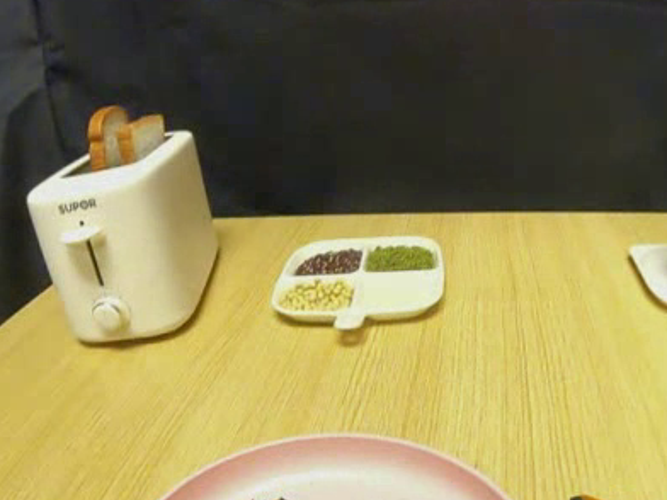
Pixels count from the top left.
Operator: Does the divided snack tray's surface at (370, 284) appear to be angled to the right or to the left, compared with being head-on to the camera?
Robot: left
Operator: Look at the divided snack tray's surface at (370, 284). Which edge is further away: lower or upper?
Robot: upper
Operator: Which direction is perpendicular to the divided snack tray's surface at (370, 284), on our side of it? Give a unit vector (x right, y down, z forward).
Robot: (-0.13, -0.89, -0.43)
